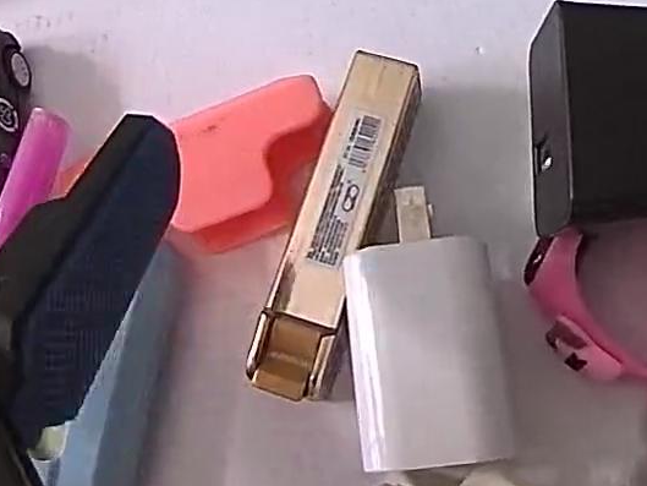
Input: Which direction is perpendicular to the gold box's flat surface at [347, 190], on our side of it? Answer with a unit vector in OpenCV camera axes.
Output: (-0.17, -0.21, -0.96)
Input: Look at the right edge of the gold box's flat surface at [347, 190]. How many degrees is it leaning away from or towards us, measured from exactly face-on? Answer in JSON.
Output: {"direction": "towards", "degrees": 8}
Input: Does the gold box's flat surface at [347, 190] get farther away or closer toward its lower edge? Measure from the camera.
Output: Closer.
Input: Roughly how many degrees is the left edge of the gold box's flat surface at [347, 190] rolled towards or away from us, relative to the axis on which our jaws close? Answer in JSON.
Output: {"direction": "away", "degrees": 1}
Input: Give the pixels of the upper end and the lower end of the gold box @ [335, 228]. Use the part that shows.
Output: [394, 57] and [277, 397]
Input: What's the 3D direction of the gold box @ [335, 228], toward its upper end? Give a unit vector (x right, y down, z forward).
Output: (0.33, -0.93, 0.14)
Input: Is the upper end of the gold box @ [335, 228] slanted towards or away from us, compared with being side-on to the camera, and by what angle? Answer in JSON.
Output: {"direction": "away", "degrees": 10}
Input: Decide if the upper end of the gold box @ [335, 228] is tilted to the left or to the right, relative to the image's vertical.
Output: Right.
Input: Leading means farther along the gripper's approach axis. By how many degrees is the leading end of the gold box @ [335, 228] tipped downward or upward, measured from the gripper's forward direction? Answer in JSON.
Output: {"direction": "up", "degrees": 39}
